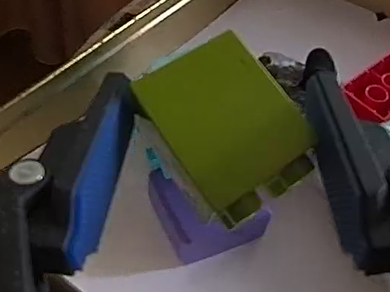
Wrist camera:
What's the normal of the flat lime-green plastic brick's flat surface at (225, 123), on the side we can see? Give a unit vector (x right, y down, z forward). x=-0.02, y=-0.30, z=-0.95
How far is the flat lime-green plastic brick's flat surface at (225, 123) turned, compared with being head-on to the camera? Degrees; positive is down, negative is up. -20
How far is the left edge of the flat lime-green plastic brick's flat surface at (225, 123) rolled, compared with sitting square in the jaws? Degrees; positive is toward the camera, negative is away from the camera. 0
